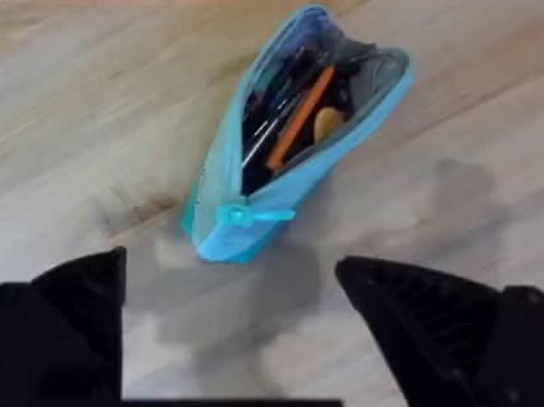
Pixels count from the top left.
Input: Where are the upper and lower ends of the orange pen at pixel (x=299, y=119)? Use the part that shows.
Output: (x=333, y=66) and (x=268, y=168)
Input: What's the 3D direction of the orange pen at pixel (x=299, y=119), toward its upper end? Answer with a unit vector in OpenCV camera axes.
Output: (0.49, -0.82, 0.30)
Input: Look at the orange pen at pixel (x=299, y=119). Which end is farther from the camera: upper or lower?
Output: Upper
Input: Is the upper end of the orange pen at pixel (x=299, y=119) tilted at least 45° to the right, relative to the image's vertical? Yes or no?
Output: No
